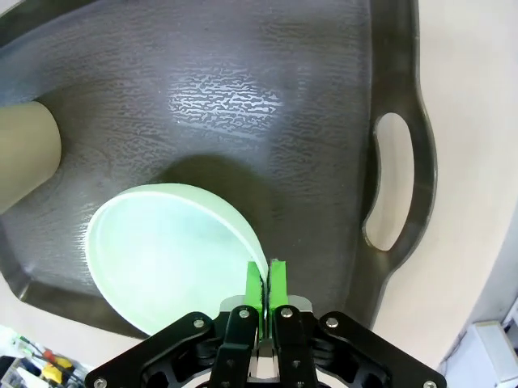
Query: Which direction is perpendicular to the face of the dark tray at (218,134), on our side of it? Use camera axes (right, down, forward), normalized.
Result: (-0.11, 0.42, -0.90)
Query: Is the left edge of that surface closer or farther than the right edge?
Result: farther
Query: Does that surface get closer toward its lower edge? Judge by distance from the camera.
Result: no
